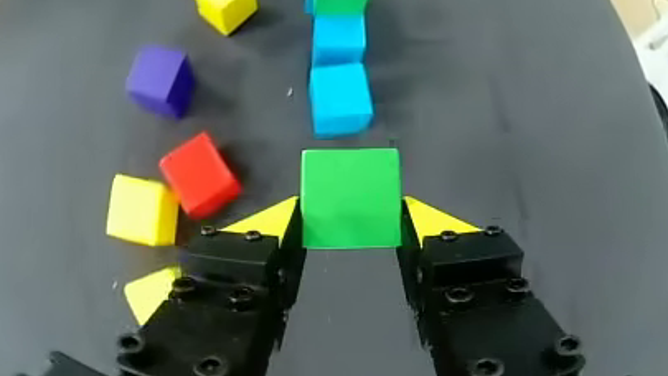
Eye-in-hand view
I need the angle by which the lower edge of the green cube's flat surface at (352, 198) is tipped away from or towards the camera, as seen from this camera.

4° towards the camera

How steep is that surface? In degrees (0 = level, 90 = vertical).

9°

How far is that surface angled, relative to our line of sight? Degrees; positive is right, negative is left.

-1

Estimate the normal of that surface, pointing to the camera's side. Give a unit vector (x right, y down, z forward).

(-0.06, -0.10, -0.99)

